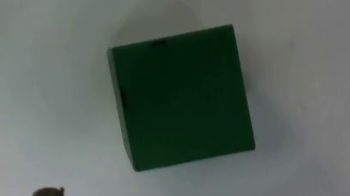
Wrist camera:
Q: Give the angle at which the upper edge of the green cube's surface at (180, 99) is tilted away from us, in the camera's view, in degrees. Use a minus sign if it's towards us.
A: -4
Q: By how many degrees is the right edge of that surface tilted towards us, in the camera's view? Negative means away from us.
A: -11
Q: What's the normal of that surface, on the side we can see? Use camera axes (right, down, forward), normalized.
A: x=0.19, y=0.06, z=-0.98
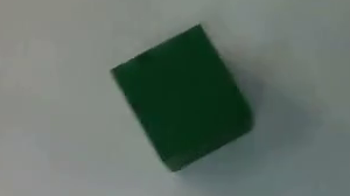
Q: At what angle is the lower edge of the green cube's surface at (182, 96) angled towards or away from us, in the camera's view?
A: 13 degrees towards us.
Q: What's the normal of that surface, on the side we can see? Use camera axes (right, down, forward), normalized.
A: x=-0.08, y=-0.23, z=-0.97
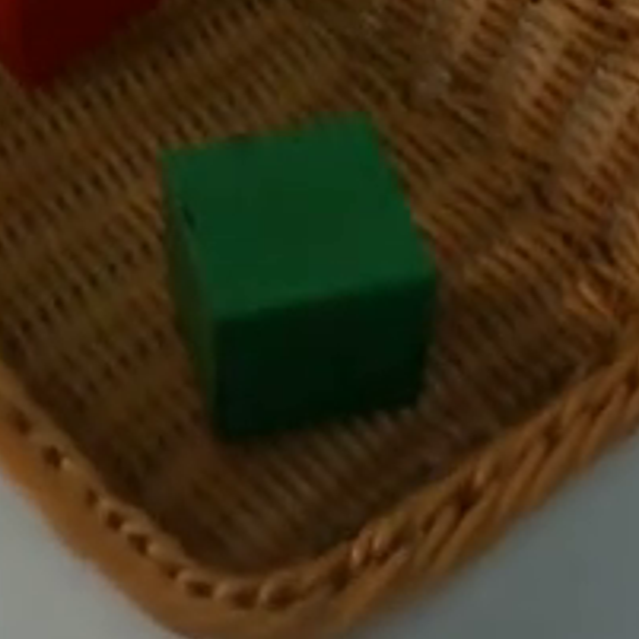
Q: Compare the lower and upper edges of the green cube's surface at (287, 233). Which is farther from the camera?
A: The upper edge.
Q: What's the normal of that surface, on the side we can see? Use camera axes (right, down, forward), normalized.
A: x=0.06, y=-0.59, z=-0.80
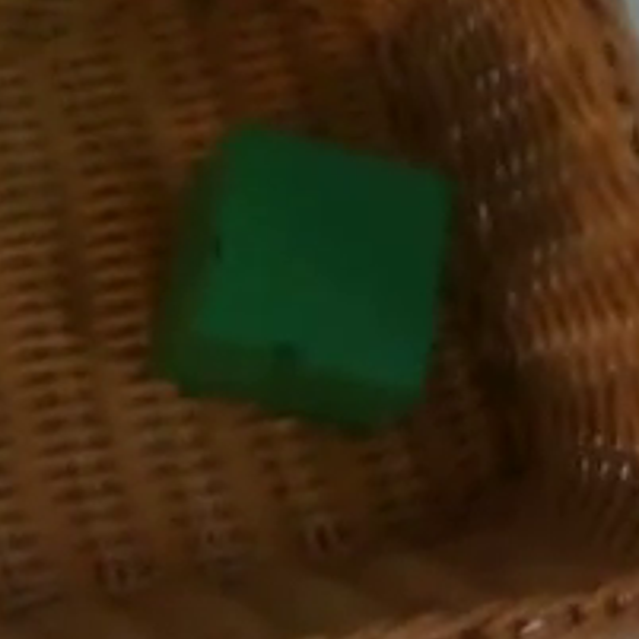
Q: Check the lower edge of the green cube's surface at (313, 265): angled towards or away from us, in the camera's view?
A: Towards us.
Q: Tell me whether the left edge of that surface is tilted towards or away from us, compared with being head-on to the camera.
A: Towards us.
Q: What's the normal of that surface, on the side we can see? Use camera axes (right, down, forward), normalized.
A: x=0.31, y=-0.24, z=-0.92
